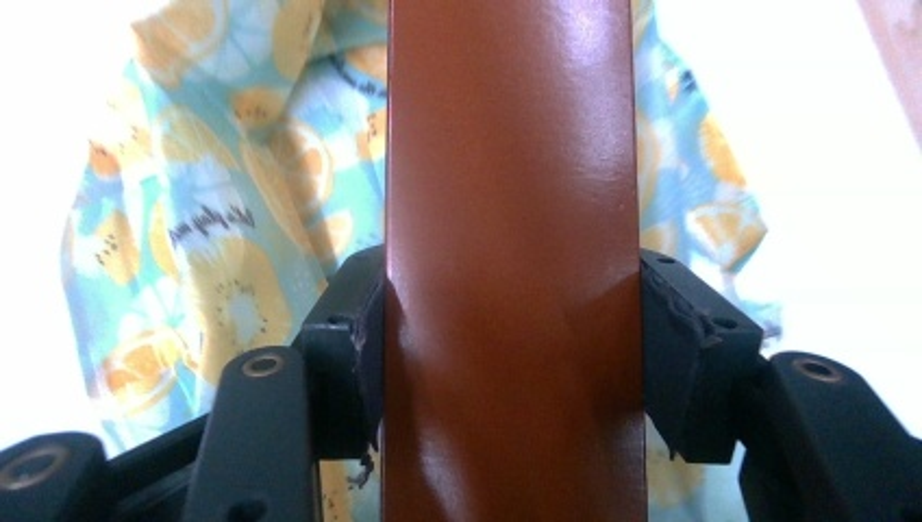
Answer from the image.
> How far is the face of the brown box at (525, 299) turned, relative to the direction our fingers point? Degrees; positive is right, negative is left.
-2
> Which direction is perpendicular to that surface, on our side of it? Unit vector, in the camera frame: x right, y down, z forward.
x=-0.02, y=-0.14, z=-0.99
